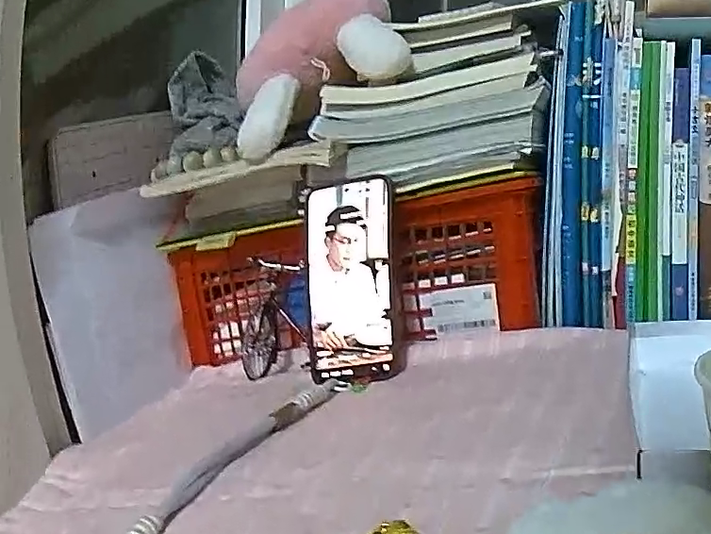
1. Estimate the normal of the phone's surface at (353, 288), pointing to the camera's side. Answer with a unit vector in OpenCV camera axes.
[-0.39, -0.07, -0.92]
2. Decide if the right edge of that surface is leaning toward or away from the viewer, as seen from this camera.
Toward the viewer.
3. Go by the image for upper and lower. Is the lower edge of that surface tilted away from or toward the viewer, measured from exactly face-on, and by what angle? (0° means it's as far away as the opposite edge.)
2 degrees toward the viewer.
